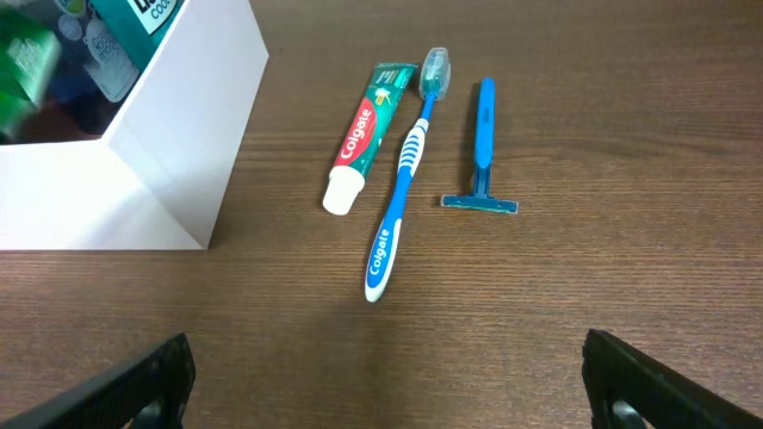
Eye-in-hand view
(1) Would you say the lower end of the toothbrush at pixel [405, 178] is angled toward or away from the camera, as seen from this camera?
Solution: toward the camera
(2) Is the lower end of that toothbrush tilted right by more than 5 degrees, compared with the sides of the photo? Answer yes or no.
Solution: no
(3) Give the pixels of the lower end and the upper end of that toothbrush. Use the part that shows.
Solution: [367, 301] and [444, 48]
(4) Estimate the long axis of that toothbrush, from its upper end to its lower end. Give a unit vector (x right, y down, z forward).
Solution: (-0.27, 0.83, -0.49)
